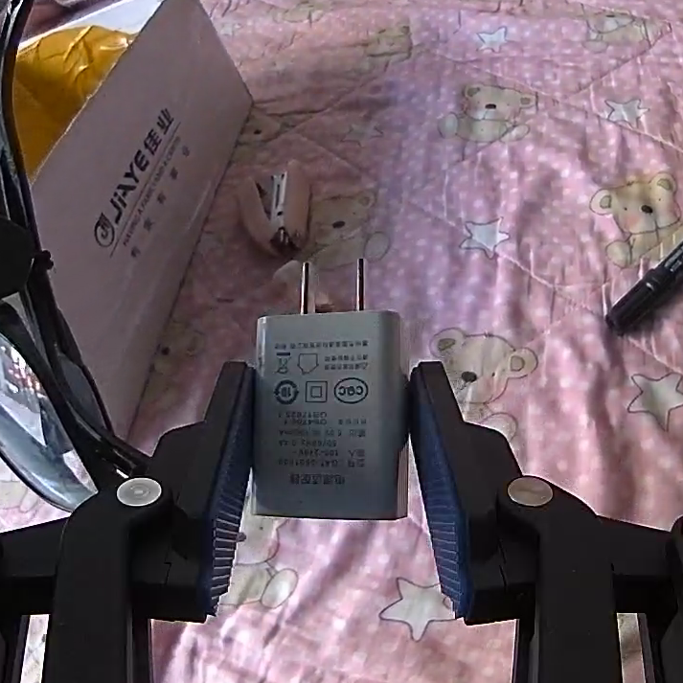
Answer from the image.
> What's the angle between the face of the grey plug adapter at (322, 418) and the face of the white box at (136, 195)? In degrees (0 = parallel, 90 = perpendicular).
81°.
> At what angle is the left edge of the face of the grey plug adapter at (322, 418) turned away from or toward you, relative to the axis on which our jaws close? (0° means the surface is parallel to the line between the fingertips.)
15° away.
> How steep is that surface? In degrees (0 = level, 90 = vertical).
19°.
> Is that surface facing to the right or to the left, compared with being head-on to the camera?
Left.
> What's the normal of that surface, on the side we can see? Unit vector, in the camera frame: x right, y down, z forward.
(-0.23, -0.20, -0.95)
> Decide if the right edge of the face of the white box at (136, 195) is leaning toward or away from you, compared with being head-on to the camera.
Away.
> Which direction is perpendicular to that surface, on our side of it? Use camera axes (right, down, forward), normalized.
(0.92, -0.01, -0.38)
